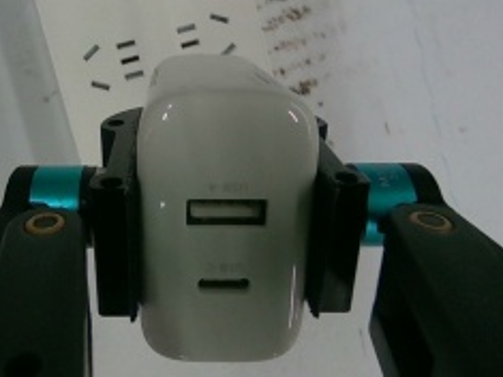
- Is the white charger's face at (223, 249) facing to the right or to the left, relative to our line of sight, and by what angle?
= to the right by 8°
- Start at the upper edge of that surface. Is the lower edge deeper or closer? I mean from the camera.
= deeper
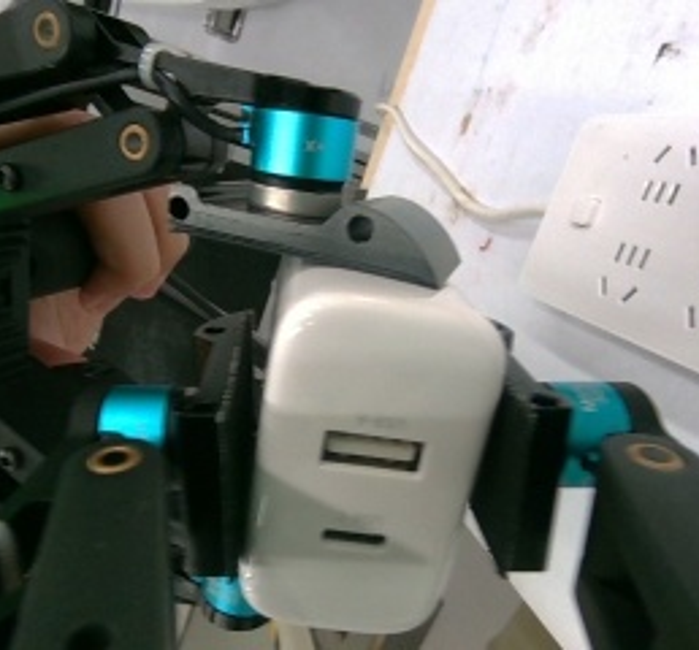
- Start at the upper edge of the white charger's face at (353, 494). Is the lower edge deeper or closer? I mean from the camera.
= deeper
